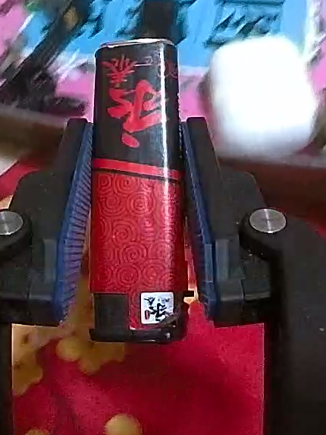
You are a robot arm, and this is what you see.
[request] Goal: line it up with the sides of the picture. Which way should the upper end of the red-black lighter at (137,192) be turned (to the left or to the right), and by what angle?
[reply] 0 degrees
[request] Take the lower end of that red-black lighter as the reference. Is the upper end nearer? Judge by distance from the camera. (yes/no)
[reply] No
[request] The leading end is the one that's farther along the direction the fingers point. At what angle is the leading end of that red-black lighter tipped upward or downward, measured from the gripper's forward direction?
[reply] 42 degrees upward
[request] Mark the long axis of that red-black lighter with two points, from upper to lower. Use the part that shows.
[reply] (136,39) and (137,343)
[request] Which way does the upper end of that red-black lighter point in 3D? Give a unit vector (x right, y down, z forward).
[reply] x=-0.02, y=-0.99, z=0.15
